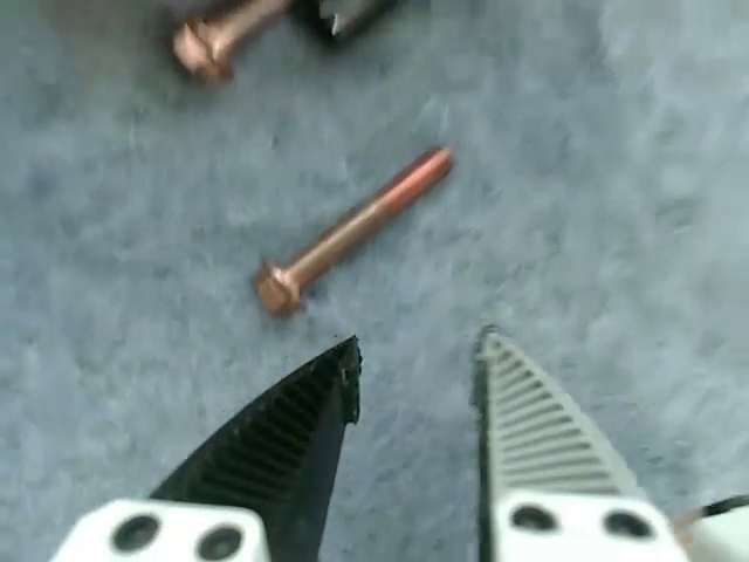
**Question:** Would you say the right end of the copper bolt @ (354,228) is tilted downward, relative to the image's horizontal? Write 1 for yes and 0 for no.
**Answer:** 0

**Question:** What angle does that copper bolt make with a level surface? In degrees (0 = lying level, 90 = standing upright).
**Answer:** 1 degree.

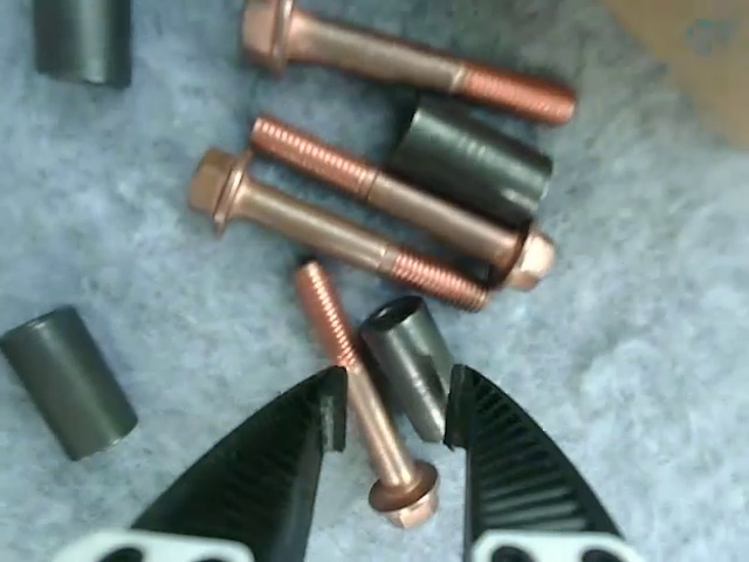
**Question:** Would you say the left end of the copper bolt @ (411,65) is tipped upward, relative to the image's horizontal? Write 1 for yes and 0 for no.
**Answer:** 1

